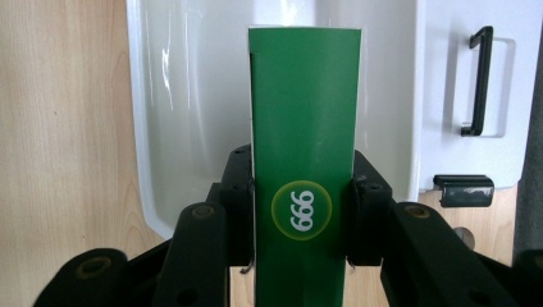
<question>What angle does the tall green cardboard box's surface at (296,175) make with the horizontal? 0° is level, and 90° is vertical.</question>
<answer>11°</answer>
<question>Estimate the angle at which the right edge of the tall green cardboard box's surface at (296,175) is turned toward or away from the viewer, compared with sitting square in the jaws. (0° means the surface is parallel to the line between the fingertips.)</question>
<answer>Toward by 1°</answer>
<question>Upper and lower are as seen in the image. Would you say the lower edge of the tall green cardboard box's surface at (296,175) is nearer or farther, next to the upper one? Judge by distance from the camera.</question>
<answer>Farther</answer>
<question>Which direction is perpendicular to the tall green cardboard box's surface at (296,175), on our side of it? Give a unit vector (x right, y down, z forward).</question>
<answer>(-0.02, 0.19, -0.98)</answer>
